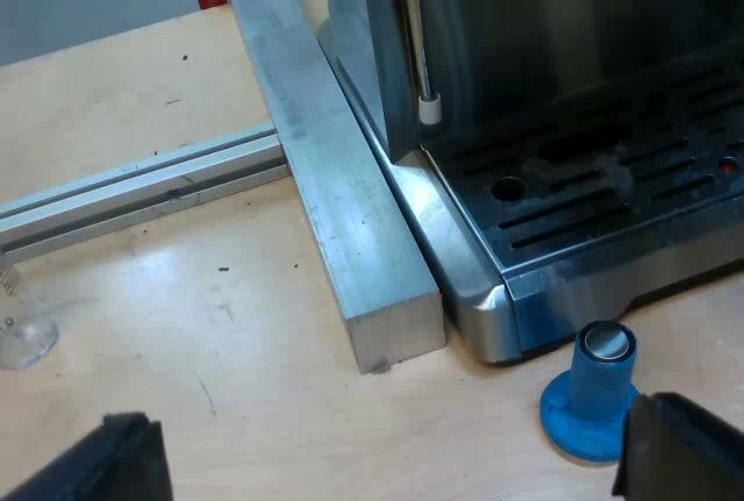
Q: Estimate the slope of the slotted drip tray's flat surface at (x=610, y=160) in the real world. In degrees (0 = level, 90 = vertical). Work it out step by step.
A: Normal (right, down, forward): [-0.14, -0.68, -0.72]
Up: [-0.15, -0.68, -0.72]
Result: 1 degree
